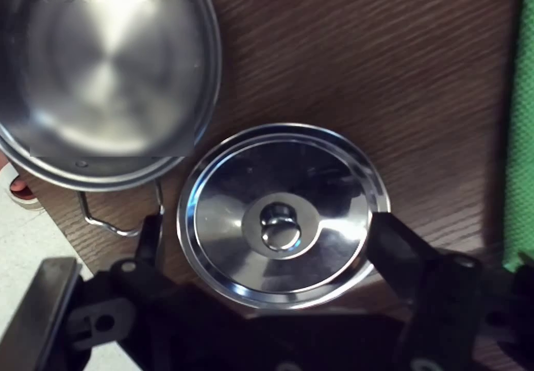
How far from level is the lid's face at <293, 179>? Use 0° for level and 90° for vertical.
4 degrees

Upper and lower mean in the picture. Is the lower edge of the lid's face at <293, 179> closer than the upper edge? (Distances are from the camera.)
No

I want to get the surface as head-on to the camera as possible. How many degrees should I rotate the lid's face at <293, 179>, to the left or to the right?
Turn it 4 degrees left

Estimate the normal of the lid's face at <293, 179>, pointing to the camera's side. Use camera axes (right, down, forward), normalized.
(0.00, 0.29, -0.96)

